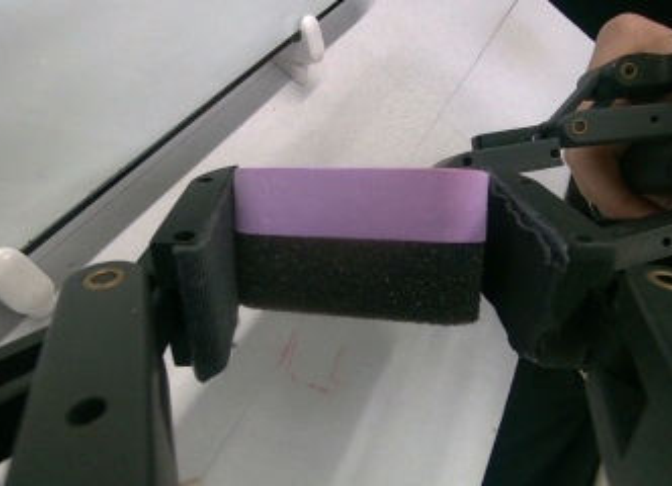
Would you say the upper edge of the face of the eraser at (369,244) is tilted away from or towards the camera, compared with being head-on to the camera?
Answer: towards the camera
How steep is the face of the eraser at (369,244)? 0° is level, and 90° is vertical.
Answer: 51°
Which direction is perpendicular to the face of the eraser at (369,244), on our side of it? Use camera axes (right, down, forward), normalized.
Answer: (-0.15, 0.23, -0.96)
